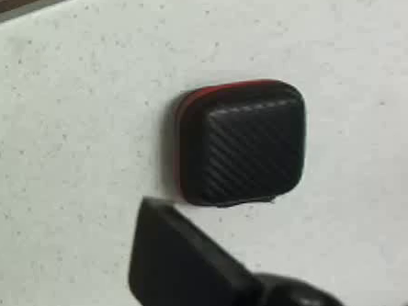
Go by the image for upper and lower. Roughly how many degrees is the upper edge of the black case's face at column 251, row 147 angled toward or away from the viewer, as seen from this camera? toward by 18°
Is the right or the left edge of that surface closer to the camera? left
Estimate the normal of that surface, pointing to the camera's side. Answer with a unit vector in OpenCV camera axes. [0.51, 0.26, -0.82]
